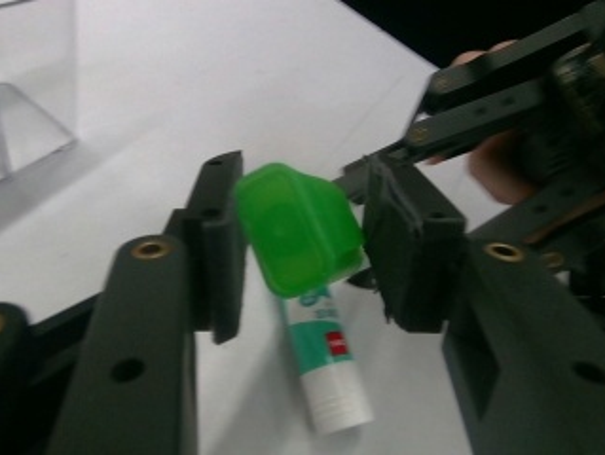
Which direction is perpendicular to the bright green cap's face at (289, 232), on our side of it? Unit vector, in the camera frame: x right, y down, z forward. [-0.13, 0.09, -0.99]
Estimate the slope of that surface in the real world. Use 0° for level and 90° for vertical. 52 degrees
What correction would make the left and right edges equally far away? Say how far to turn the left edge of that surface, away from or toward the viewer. turn it toward the viewer by 9 degrees
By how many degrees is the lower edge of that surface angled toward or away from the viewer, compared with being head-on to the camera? away by 6 degrees
